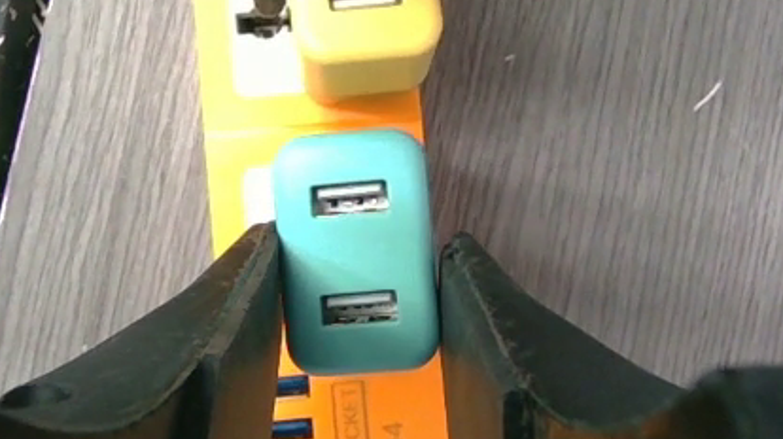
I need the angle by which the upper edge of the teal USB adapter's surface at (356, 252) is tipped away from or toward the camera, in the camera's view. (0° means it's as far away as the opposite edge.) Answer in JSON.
{"direction": "toward", "degrees": 2}
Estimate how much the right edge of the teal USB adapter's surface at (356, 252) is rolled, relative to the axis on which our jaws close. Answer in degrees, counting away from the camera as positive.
-4
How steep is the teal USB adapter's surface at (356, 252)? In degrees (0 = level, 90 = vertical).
3°
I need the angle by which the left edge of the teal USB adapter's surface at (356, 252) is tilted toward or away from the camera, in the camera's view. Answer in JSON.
{"direction": "away", "degrees": 5}
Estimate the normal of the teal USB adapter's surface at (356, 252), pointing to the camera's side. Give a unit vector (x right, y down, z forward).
(-0.05, 0.00, -1.00)
